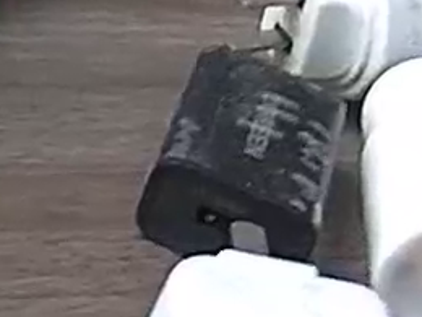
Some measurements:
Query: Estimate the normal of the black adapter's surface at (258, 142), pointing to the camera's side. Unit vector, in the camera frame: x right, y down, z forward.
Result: [0.30, -0.74, -0.60]
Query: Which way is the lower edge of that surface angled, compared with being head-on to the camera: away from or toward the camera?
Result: Toward.
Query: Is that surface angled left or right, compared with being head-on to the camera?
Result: Right.
